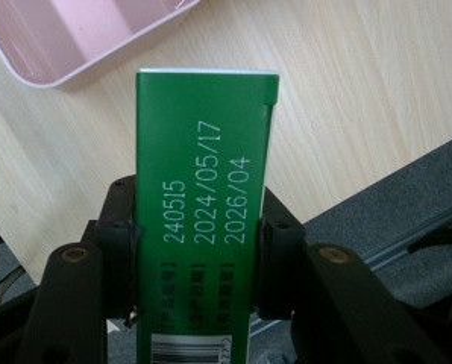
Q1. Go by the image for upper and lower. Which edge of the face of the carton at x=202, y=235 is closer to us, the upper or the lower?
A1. Upper

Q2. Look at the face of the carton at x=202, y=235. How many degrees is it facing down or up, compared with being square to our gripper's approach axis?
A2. Up by 5 degrees

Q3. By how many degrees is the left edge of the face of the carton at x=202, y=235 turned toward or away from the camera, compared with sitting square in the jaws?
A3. Away by 1 degree

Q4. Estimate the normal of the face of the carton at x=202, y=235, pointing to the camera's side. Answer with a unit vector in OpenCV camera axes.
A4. (0.19, 0.23, -0.95)

